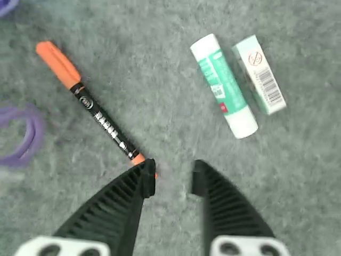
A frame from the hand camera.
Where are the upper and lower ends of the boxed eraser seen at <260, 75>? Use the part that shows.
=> <243, 39> and <277, 111>
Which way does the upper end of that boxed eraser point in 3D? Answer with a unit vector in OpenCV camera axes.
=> (-0.48, -0.87, -0.14)
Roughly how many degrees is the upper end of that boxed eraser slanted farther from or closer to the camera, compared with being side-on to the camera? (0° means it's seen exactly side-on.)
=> closer to the camera by 7°
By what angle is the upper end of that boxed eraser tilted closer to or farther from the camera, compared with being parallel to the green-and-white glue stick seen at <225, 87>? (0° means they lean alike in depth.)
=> closer to the camera by 1°
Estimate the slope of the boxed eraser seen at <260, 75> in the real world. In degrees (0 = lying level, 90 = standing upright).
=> 0°
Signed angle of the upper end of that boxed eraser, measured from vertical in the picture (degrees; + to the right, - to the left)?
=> -25
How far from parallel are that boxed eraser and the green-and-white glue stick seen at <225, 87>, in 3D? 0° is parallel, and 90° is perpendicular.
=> 1°
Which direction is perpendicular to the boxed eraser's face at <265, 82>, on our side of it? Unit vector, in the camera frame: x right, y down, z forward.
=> (0.00, 0.17, -0.98)
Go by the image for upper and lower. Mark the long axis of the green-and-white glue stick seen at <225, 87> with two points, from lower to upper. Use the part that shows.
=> <249, 135> and <201, 38>
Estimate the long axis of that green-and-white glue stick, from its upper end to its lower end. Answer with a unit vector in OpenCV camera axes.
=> (0.48, 0.87, 0.13)
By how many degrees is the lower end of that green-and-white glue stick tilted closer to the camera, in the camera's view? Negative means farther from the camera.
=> -5
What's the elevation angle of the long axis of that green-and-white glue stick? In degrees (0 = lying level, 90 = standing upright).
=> 1°
